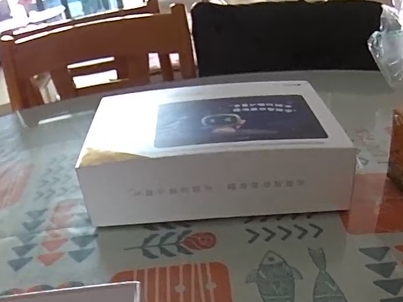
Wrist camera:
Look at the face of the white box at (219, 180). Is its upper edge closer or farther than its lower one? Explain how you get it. Normal (right, down, forward): [0.03, 0.40, -0.92]
Result: Closer
